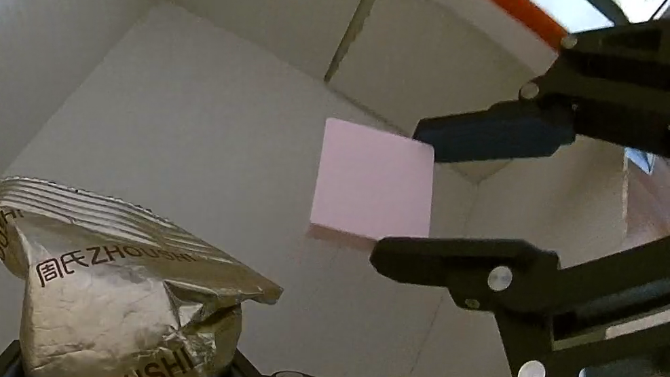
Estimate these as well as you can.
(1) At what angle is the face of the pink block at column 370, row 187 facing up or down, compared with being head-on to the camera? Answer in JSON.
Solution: {"direction": "up", "degrees": 28}
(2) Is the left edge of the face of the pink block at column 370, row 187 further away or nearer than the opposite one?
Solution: Nearer
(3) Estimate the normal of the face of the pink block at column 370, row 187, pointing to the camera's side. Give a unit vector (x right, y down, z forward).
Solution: [0.19, -0.45, -0.87]
